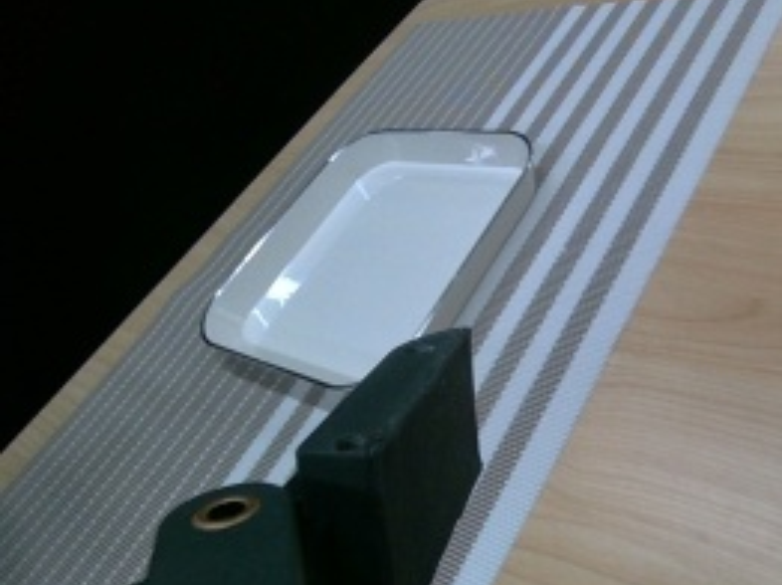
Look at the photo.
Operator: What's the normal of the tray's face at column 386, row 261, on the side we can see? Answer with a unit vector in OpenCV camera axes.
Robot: [-0.62, -0.56, -0.56]
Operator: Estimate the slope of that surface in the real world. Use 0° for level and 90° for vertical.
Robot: 2 degrees
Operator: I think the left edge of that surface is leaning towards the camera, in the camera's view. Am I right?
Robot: no
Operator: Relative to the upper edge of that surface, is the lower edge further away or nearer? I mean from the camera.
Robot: nearer
